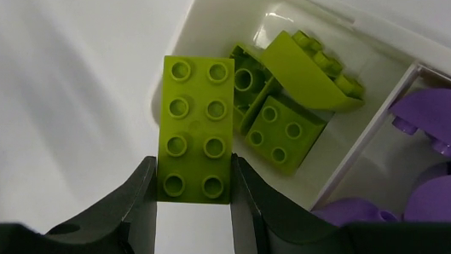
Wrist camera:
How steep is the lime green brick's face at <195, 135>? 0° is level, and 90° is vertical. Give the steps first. Normal (right, down, forward): [0.08, -0.11, -0.99]
Up: [-0.54, 0.07, -0.84]
Result: 39°
